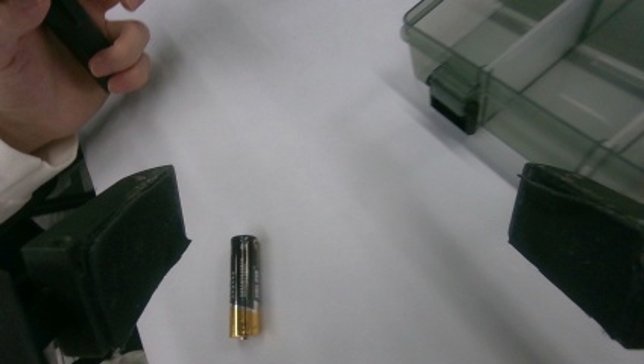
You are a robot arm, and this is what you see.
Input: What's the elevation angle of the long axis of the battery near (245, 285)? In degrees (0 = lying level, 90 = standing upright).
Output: 2°
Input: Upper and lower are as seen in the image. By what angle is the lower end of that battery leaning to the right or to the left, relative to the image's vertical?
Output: 0°
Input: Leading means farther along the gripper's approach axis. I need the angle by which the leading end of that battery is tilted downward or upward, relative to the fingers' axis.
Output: Up by 49°
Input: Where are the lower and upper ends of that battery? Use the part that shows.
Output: (245, 338) and (245, 235)
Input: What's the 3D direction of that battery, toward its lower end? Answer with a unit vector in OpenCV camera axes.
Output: [0.09, 0.92, -0.38]
